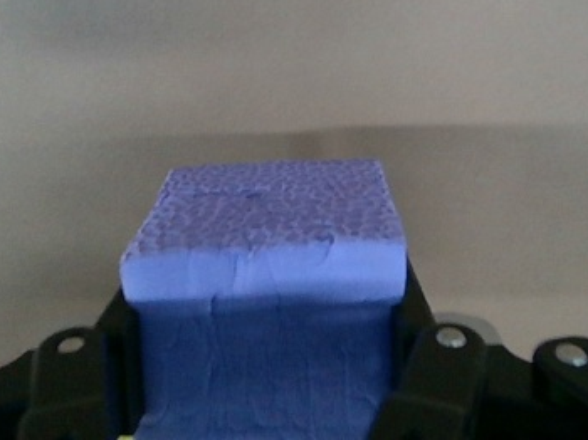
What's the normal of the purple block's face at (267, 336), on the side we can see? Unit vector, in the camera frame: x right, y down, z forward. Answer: (0.01, 0.34, -0.94)
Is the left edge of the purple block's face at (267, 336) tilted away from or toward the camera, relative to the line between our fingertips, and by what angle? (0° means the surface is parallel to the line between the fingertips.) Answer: Toward by 2 degrees.
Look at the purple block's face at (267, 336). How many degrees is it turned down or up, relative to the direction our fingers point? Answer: Up by 2 degrees.
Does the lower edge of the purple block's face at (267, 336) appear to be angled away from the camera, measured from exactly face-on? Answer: Yes.
